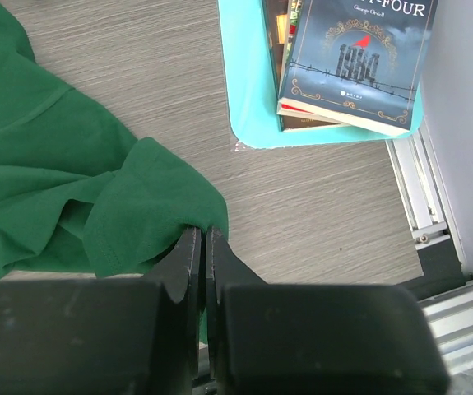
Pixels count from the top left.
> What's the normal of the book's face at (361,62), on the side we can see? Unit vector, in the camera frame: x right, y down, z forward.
[0.14, -0.07, -0.99]
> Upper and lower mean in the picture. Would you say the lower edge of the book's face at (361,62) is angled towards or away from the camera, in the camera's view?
towards
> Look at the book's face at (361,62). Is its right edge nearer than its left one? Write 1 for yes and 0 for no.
0
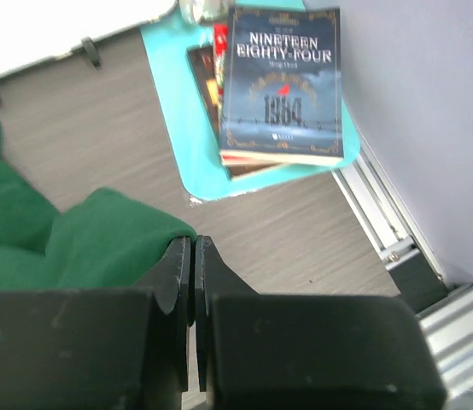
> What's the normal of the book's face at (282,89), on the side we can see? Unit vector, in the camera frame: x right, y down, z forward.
[0.11, -0.24, -0.96]
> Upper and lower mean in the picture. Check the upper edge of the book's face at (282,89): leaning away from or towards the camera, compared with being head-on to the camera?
away
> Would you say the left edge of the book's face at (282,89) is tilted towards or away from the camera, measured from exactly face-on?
towards
